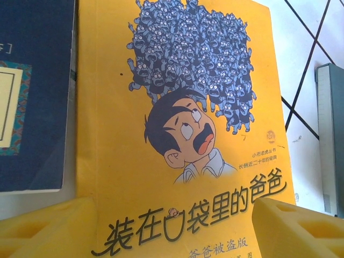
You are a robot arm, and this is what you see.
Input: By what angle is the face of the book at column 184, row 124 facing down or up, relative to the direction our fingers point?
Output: 34° up
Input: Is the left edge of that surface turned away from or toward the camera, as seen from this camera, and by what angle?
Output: 29° toward the camera
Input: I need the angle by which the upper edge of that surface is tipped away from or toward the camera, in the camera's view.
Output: 10° away from the camera
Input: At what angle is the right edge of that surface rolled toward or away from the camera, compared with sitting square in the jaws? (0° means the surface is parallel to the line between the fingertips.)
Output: 26° away from the camera
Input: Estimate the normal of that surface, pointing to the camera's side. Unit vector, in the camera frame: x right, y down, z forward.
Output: (0.43, -0.13, -0.89)
